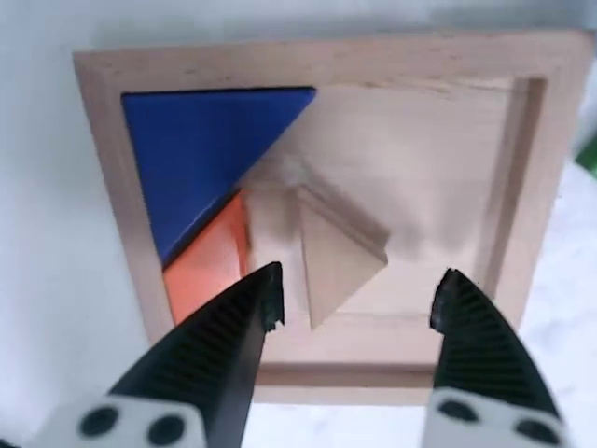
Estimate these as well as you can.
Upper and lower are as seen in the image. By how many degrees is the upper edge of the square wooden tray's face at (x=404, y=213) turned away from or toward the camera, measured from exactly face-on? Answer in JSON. {"direction": "toward", "degrees": 27}
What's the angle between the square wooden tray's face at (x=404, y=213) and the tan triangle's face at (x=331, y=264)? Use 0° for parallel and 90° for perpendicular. 4°
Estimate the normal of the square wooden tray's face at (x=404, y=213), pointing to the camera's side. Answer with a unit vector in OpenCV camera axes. x=-0.04, y=0.47, z=-0.88
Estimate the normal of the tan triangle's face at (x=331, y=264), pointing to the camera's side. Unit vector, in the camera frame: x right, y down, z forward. x=-0.01, y=0.42, z=-0.91
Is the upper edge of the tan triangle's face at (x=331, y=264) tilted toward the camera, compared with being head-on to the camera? Yep
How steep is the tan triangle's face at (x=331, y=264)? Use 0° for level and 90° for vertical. 3°
